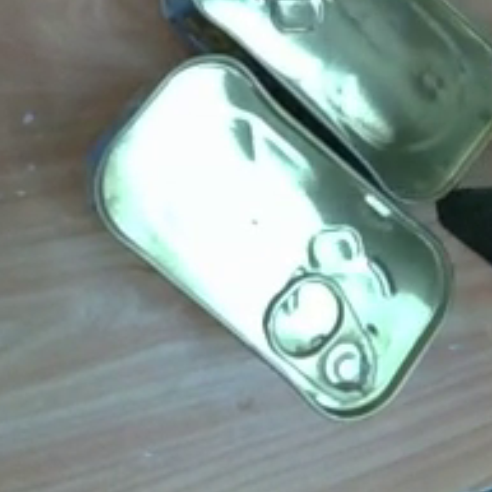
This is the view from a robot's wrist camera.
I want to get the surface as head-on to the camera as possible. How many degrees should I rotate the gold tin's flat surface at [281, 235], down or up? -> Turn it up by 5 degrees
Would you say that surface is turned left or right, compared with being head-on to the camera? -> Right
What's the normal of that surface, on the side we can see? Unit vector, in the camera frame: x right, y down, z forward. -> x=0.29, y=0.09, z=-0.95
